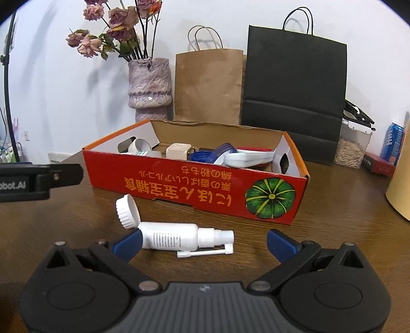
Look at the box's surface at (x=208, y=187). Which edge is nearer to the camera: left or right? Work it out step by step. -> Normal (right, down, forward): [-0.26, 0.44, -0.86]
Result: The right edge.
